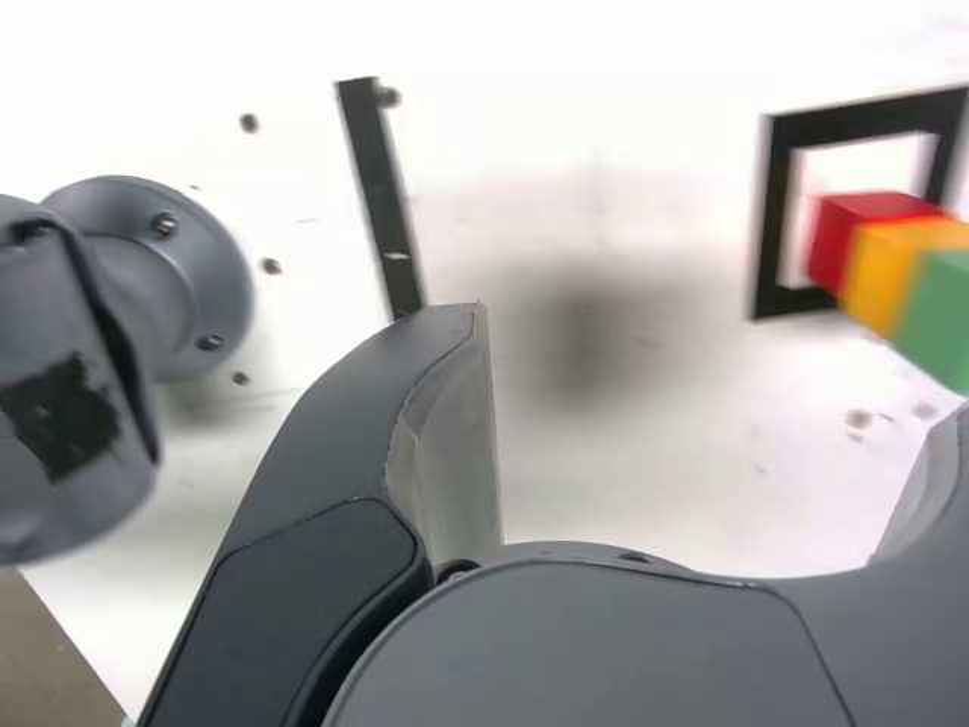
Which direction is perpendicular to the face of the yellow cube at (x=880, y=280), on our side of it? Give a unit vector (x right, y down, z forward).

[-0.99, 0.15, -0.06]

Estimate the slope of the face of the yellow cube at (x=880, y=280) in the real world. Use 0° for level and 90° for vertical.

86°.

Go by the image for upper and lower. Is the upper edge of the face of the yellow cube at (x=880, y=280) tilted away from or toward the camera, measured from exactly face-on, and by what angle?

10° toward the camera.

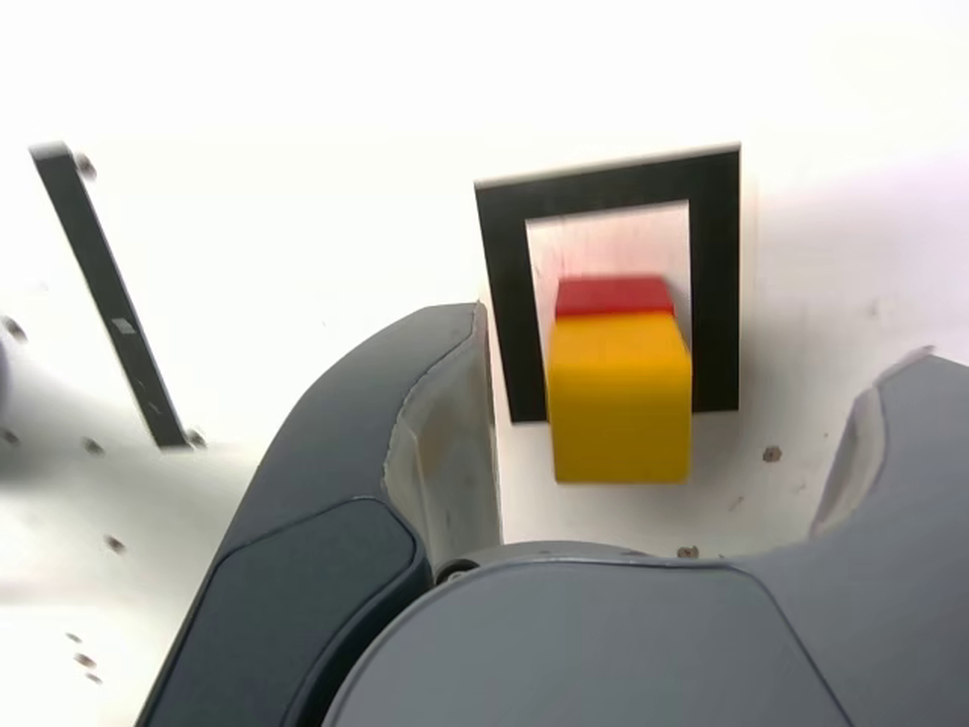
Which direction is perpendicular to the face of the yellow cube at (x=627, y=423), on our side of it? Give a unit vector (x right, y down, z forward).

[-0.15, 0.41, -0.90]

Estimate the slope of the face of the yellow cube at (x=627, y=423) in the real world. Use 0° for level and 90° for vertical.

1°.

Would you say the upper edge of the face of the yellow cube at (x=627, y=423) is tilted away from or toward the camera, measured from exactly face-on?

Toward the camera.

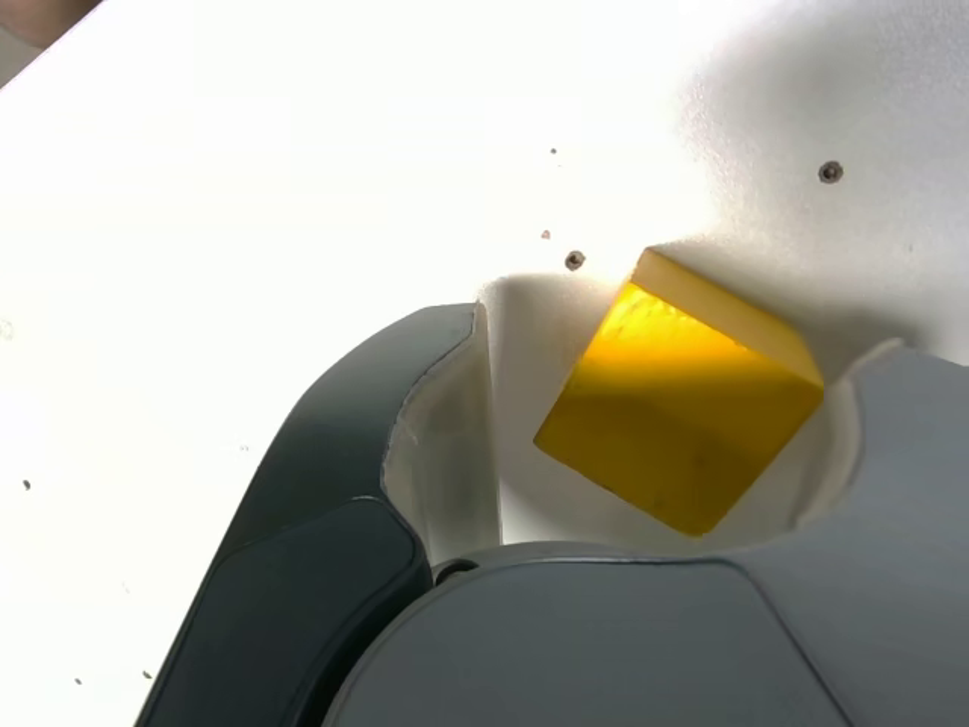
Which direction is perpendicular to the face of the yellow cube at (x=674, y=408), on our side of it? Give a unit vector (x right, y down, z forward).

[-0.33, 0.30, -0.90]

